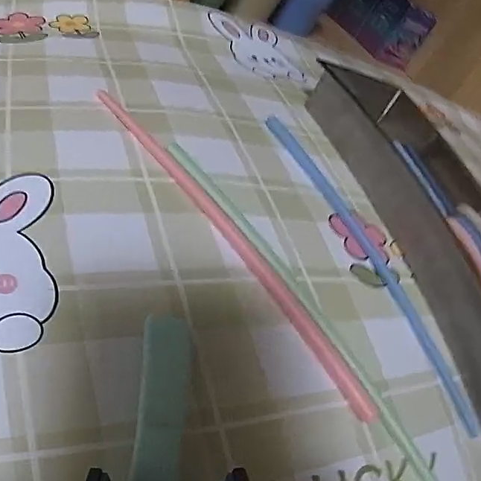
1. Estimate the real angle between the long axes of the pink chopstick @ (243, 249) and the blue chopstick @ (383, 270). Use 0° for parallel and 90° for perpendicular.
9 degrees
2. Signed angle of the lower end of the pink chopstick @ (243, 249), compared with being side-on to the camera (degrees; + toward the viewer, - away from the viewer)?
23
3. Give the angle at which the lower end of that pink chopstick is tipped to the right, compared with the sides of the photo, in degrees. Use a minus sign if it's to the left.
40
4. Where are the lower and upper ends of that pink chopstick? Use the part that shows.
(373, 420) and (98, 91)
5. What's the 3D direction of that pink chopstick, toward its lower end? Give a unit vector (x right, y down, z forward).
x=0.60, y=0.72, z=-0.33
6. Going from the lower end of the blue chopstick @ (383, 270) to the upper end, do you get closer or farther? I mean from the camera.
farther
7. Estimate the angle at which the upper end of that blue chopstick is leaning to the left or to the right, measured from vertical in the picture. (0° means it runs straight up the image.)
left by 33 degrees
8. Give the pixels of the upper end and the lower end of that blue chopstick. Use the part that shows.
(268, 117) and (475, 437)
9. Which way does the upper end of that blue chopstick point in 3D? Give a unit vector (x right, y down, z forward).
x=-0.48, y=-0.78, z=0.41
